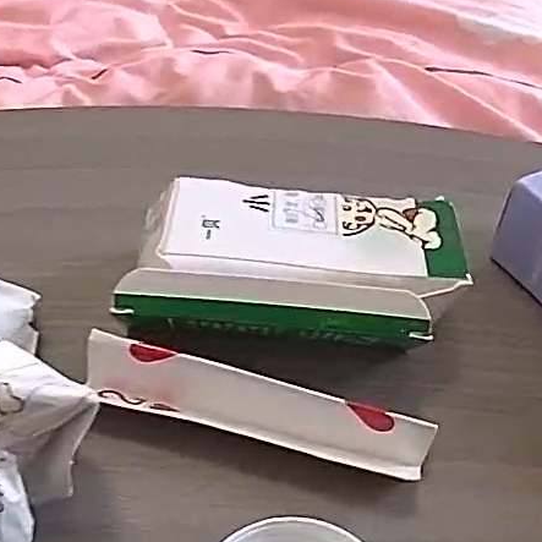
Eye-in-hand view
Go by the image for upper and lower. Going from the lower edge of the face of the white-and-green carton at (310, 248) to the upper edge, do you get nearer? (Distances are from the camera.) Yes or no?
no
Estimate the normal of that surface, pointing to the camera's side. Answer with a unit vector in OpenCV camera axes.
(0.06, -0.75, -0.66)
